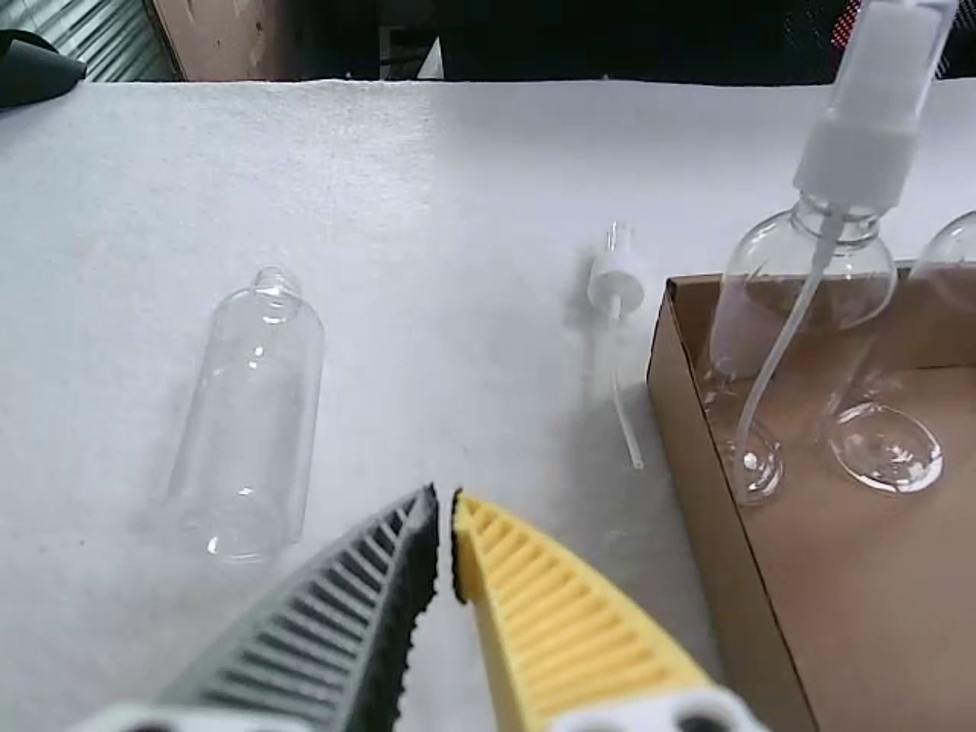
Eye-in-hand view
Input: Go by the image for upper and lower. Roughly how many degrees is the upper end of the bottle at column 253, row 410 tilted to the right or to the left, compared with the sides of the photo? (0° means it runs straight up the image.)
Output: to the right by 10 degrees
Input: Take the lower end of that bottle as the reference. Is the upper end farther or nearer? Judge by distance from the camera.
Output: farther
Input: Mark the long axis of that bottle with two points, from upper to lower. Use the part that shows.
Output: column 279, row 269 and column 226, row 560
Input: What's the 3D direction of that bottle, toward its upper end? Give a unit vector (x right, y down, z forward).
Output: (-0.09, -0.74, 0.67)
